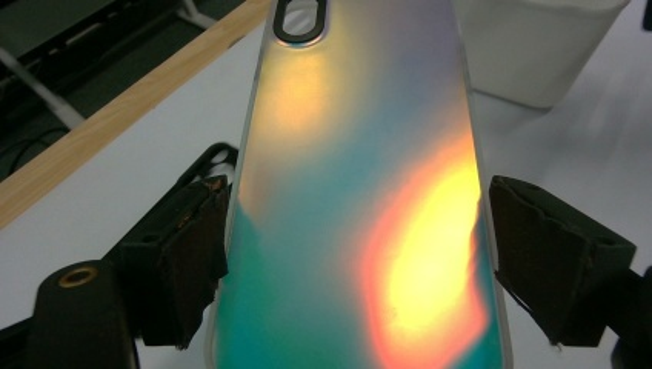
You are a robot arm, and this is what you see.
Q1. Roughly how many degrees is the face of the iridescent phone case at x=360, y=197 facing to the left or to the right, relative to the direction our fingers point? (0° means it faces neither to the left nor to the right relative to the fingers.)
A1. to the left by 2 deg

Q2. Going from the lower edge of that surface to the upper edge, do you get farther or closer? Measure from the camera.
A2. farther

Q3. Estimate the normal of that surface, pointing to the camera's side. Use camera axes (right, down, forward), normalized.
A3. [-0.03, -0.36, -0.93]

